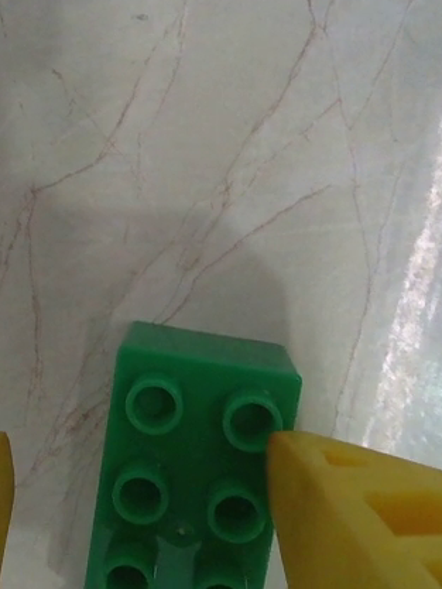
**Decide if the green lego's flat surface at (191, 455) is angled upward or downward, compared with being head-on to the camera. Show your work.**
Normal (right, down, forward): [0.06, 0.18, -0.98]
Result: downward

